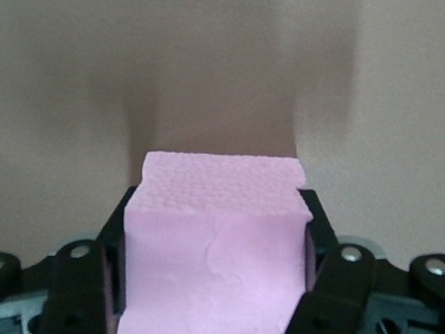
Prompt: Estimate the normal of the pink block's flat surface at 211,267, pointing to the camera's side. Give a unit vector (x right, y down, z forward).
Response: [0.07, 0.30, -0.95]

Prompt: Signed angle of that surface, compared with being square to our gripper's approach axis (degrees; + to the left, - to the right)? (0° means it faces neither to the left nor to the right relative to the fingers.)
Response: -7

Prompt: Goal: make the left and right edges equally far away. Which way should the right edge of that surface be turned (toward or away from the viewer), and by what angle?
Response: turn it toward the viewer by 3°

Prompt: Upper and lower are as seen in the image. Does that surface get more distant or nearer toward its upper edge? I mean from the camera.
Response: nearer

